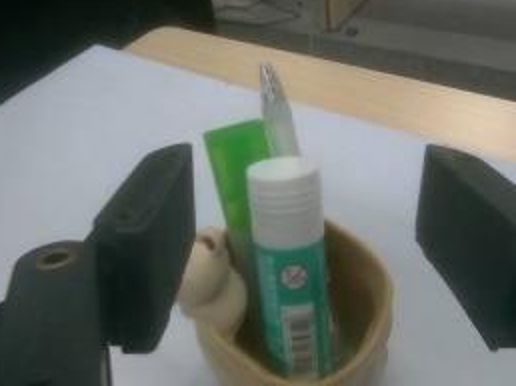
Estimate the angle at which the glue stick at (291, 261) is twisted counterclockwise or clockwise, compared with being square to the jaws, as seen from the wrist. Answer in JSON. {"direction": "counterclockwise", "degrees": 4}
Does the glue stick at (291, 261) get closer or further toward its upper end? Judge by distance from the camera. Closer
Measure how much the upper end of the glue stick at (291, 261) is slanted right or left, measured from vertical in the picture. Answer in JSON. {"direction": "left", "degrees": 4}
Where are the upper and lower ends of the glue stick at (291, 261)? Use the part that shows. (285, 157) and (299, 378)
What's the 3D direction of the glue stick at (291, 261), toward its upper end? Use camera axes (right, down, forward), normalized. x=-0.07, y=-0.95, z=-0.30
